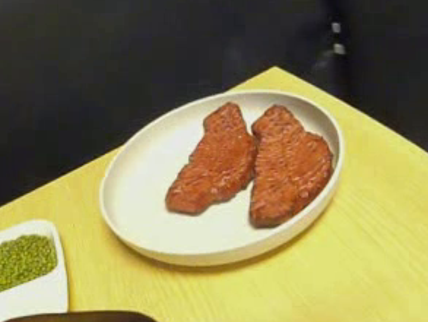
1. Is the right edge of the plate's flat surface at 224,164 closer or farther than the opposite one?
Closer
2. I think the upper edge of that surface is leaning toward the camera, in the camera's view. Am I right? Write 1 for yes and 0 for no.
0
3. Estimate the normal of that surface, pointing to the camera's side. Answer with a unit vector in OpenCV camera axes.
(-0.40, -0.66, -0.64)
